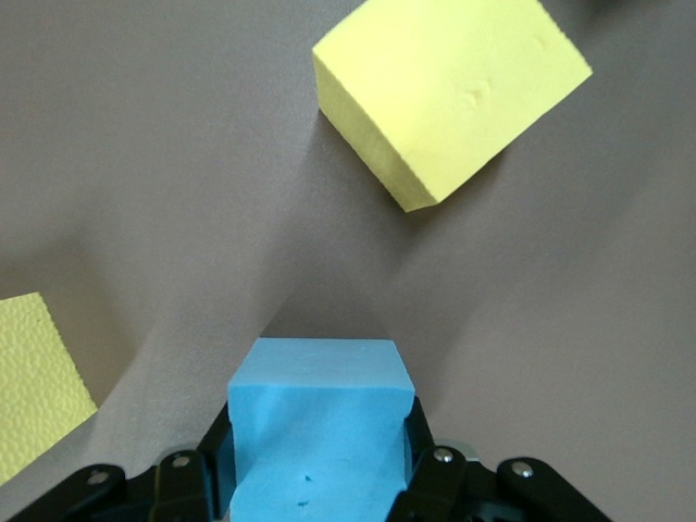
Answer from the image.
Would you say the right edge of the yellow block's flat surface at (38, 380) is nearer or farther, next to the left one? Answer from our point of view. Farther.
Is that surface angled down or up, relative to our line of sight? Up.
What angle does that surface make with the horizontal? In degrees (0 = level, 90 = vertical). 88°.
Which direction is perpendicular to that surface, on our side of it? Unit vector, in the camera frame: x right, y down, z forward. [0.93, -0.37, -0.04]
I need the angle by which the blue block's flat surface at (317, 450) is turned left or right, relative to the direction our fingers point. 2° right.
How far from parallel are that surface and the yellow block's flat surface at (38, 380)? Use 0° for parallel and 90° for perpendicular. 87°.
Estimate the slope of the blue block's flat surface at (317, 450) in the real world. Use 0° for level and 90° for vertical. 1°.
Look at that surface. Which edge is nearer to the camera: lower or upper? The upper edge.
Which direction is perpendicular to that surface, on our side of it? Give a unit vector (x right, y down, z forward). [0.04, 0.09, -1.00]
